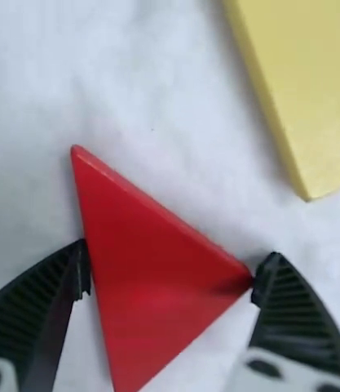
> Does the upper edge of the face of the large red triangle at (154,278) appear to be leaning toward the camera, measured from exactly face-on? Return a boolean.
True
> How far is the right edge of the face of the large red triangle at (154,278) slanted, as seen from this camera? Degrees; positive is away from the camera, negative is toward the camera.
2
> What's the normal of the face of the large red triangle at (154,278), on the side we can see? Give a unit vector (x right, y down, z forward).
(0.08, 0.39, -0.92)
